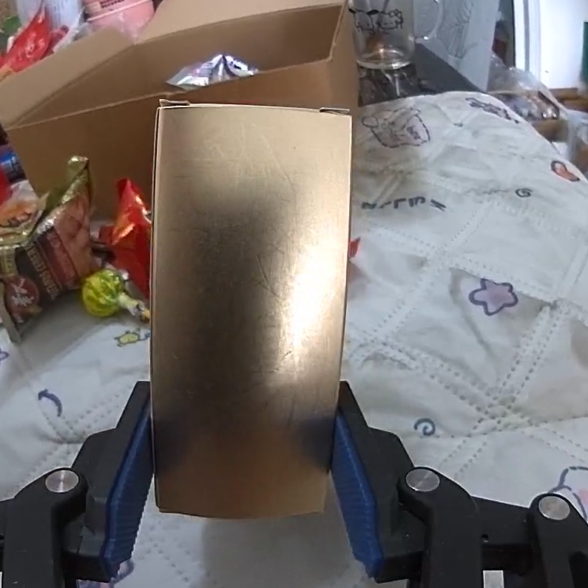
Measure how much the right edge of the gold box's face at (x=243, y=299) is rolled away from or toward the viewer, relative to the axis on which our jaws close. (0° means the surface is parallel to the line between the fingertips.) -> 3 degrees away from the viewer.
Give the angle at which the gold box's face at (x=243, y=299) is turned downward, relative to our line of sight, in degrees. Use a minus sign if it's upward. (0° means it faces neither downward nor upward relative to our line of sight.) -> 8
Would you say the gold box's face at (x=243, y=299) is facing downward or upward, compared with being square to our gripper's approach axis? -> Upward.
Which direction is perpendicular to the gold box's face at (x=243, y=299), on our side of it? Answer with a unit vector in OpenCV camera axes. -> [0.16, 0.12, -0.98]
